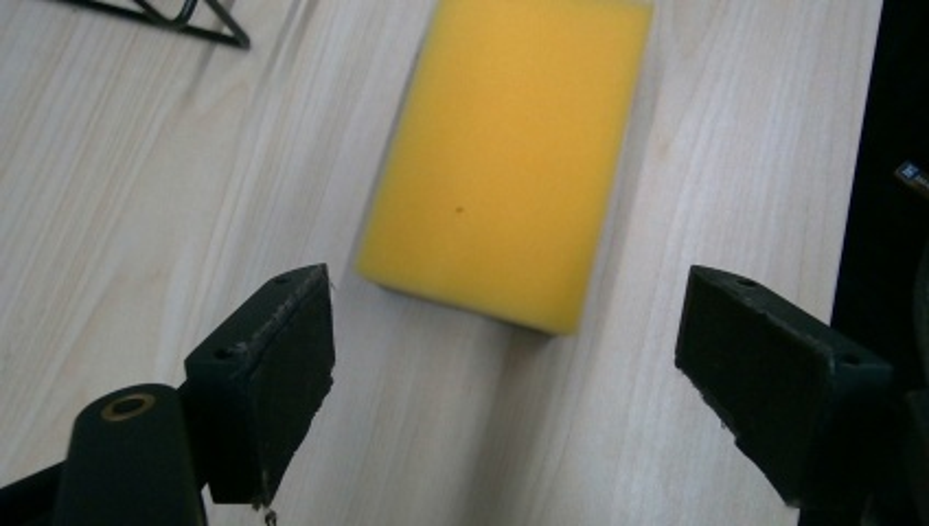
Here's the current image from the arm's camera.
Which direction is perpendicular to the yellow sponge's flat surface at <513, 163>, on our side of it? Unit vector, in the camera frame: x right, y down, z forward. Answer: [-0.05, -0.16, -0.99]
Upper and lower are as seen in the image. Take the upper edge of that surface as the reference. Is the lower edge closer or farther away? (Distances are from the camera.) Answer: Closer.
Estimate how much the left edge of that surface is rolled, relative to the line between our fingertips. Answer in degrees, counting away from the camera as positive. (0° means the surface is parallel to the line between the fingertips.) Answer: 3
